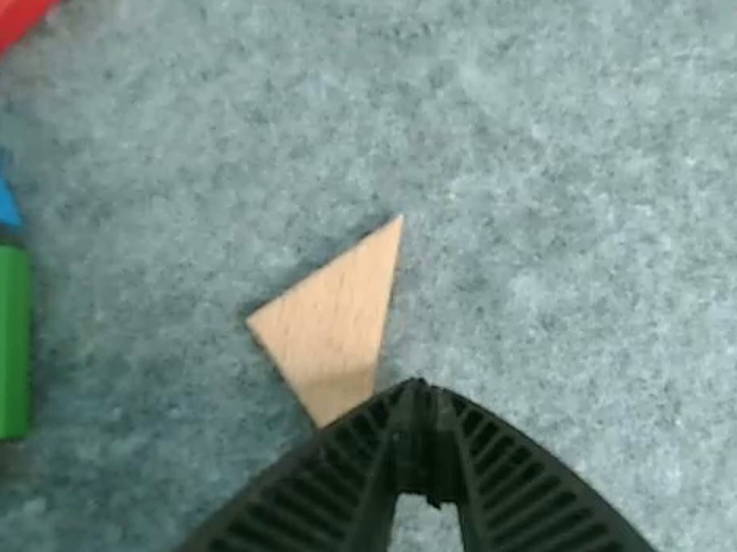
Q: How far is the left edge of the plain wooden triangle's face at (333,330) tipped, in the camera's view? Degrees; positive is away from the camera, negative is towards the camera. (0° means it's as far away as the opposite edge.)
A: 6
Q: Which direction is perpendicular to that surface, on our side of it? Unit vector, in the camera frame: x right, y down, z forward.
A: [-0.06, -0.13, -0.99]
